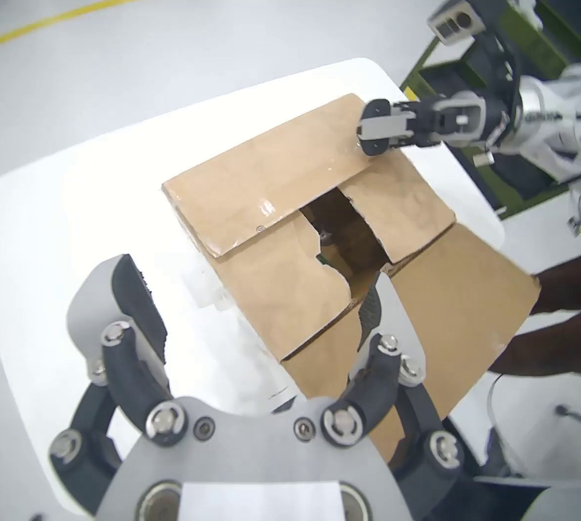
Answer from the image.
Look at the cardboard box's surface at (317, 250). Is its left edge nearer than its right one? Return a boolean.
true
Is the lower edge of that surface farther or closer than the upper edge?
closer
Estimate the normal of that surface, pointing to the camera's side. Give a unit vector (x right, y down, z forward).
x=0.26, y=-0.24, z=-0.93
